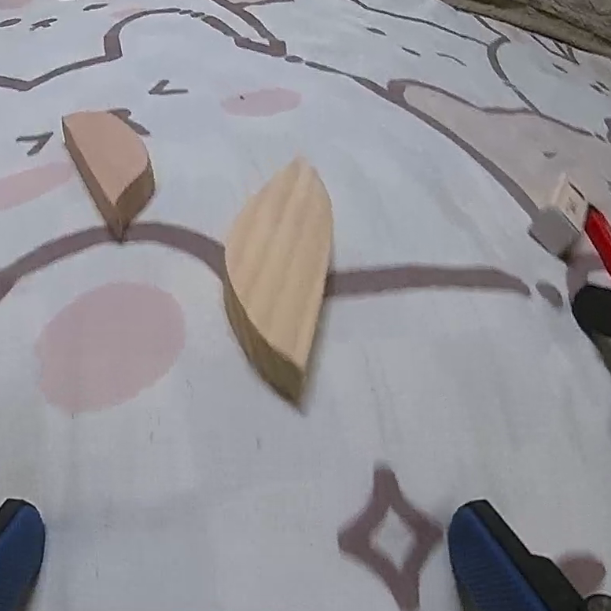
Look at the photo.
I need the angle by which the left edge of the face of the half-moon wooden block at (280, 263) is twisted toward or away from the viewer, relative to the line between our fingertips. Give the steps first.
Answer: Normal (right, down, forward): x=0.19, y=-0.66, z=-0.73
Line between the fingertips: x=0.99, y=0.02, z=0.14
Result: 4 deg toward
